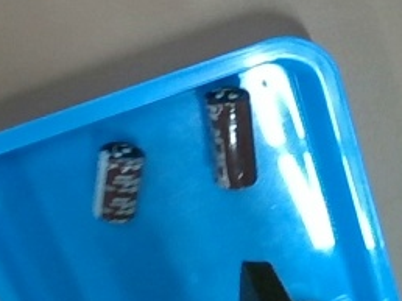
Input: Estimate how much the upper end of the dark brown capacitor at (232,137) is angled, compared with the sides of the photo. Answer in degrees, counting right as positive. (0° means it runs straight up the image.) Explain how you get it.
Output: Ends: upper (224,87); lower (239,188)
Result: -9
